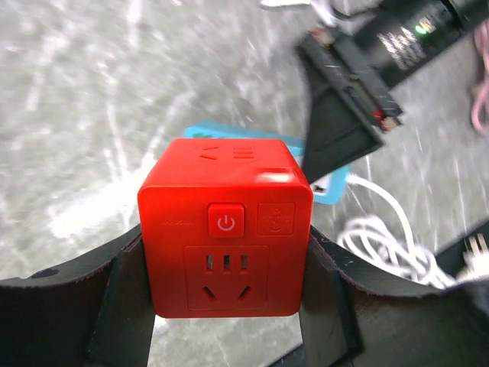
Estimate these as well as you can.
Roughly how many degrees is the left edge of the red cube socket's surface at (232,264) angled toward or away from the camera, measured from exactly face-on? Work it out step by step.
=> Normal (right, down, forward): x=0.05, y=0.36, z=-0.93
Result: 1 deg toward
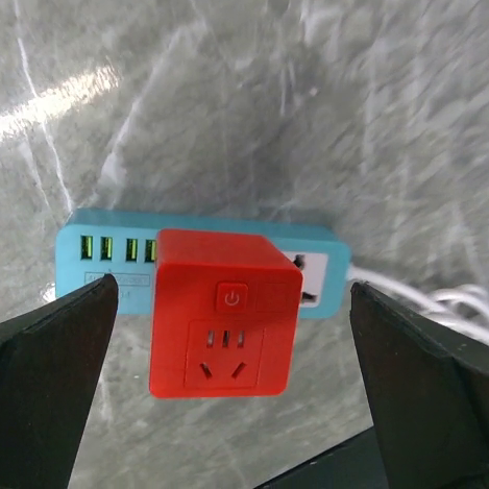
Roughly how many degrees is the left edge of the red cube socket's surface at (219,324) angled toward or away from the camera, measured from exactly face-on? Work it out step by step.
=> Normal (right, down, forward): x=0.20, y=0.26, z=-0.94
Result: 9 deg toward
